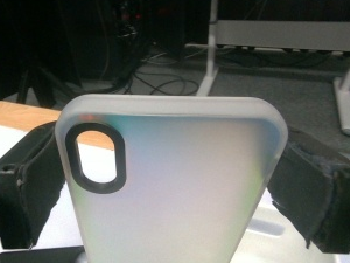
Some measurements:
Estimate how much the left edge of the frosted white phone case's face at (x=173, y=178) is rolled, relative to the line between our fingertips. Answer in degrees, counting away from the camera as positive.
3
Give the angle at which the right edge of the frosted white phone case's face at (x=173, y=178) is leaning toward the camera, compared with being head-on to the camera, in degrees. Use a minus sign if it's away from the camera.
-5
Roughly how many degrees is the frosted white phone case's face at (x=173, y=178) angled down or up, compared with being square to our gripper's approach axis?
14 deg down
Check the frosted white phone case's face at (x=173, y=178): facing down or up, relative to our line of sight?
down
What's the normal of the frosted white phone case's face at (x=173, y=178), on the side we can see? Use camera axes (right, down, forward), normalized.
x=0.07, y=0.56, z=-0.83
